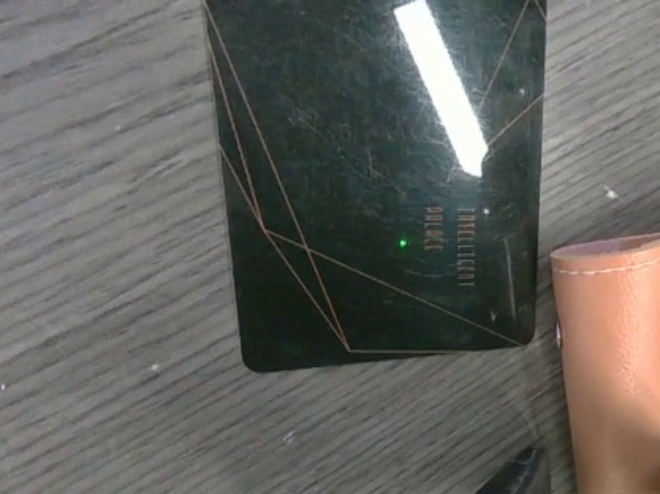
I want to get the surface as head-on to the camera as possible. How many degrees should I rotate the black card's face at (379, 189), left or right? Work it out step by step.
Normal (right, down, forward): [0.20, 0.14, -0.97]
Result: Turn it 15° left
